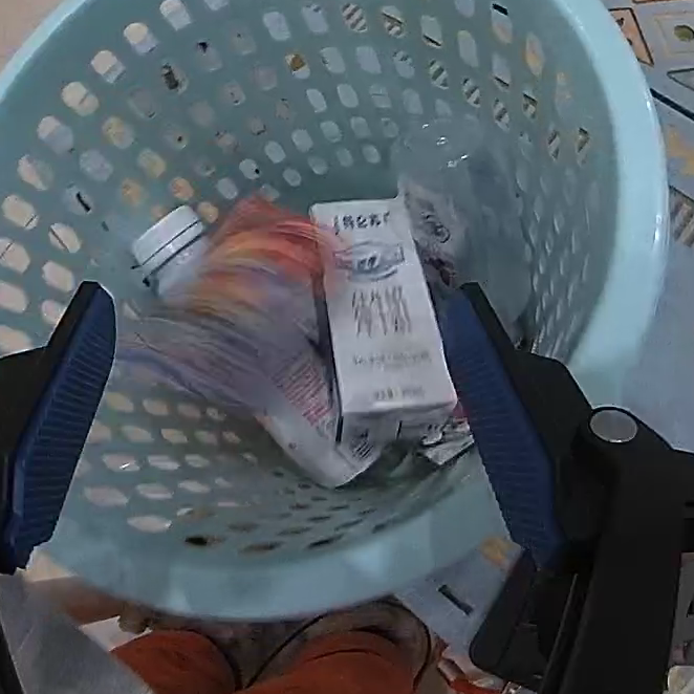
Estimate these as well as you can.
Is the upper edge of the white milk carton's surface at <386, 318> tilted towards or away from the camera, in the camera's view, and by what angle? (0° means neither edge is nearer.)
23° away
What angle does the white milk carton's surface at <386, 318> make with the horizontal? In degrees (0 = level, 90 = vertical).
23°
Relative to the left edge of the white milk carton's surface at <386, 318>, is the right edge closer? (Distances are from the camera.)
no
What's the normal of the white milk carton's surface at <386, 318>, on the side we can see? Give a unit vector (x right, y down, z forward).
(0.09, -0.34, -0.94)
